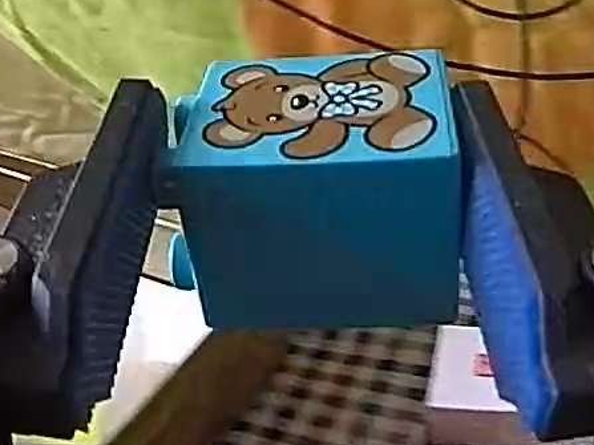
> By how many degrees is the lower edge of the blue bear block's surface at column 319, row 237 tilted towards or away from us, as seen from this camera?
Away by 47°
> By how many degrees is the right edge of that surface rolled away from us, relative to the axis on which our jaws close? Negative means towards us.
-4
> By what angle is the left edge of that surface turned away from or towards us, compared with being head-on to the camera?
Away by 3°
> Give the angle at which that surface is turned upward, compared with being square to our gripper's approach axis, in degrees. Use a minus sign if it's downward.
-8
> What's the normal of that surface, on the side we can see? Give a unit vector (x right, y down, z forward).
x=-0.06, y=0.71, z=-0.70
